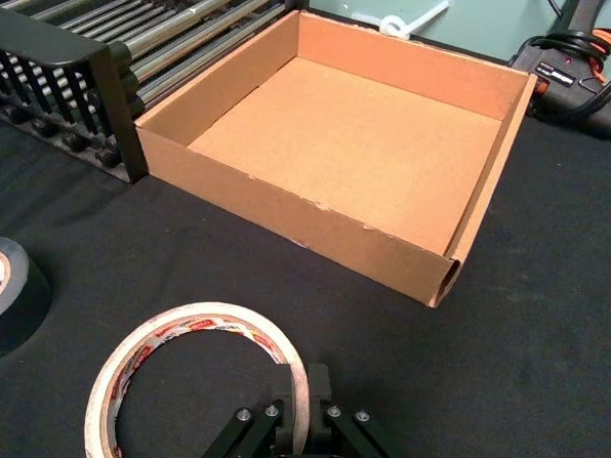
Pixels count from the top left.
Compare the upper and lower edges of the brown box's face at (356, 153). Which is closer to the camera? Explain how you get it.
Normal (right, down, forward): [0.05, -0.66, -0.75]
Result: The lower edge.
